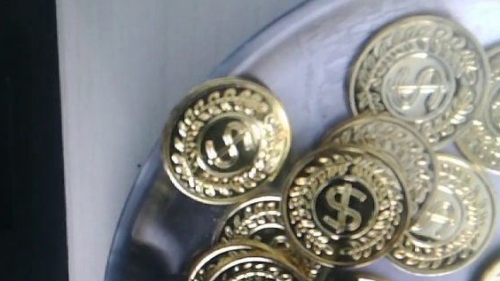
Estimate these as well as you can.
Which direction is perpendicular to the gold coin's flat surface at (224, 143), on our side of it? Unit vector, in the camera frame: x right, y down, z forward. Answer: (0.21, 0.29, -0.93)
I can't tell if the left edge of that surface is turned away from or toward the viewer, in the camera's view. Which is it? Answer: Toward.
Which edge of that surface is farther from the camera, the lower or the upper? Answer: Lower.
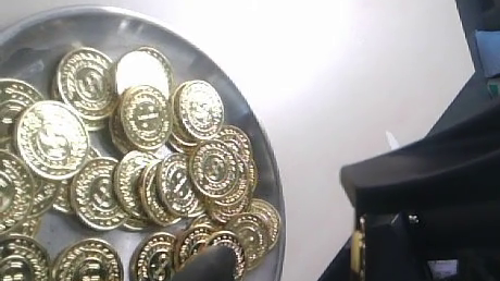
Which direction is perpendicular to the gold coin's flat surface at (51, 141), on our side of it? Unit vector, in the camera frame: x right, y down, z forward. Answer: (0.80, -0.17, -0.57)
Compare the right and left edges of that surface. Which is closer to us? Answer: Left.
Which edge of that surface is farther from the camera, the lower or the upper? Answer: Upper.
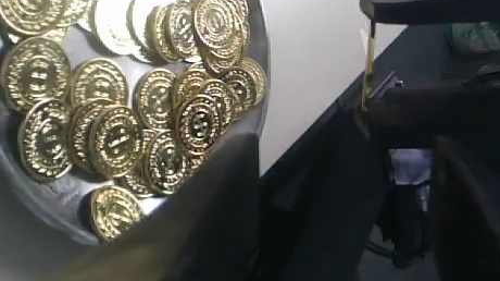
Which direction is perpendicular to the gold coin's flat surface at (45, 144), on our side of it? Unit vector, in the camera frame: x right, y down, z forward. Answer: (0.91, -0.09, -0.40)
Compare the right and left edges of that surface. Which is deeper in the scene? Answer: Right.
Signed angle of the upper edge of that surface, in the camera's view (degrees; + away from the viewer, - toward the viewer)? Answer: 5
